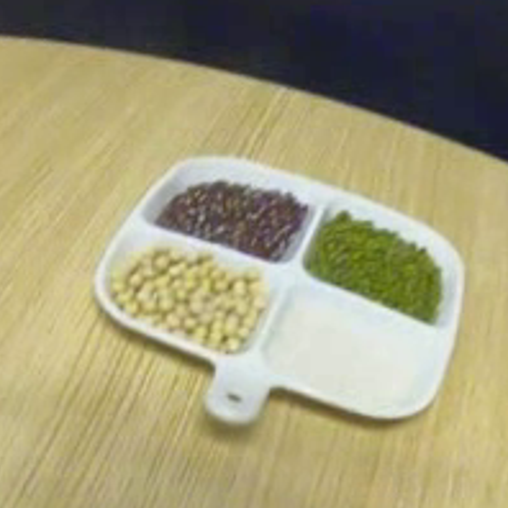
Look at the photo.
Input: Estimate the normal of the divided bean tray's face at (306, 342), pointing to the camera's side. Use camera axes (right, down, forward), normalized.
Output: [0.20, -0.71, -0.67]
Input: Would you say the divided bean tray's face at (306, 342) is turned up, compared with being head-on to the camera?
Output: yep
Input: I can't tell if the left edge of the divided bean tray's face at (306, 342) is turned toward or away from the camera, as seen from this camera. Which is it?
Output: toward the camera
